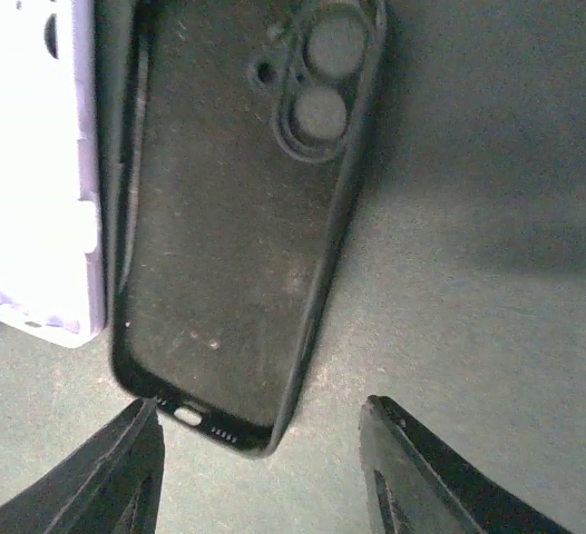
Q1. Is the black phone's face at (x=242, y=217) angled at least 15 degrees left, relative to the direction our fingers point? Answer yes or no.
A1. Yes

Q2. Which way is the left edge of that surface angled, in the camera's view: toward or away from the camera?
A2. Away

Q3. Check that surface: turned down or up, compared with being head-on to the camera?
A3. Down

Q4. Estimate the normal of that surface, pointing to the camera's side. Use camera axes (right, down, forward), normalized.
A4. [-0.35, 0.30, -0.89]

